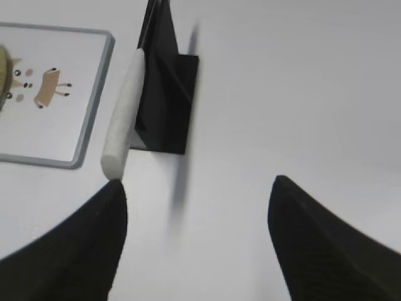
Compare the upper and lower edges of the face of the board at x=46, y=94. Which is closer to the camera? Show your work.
Normal (right, down, forward): x=-0.06, y=-0.31, z=-0.95
Result: lower

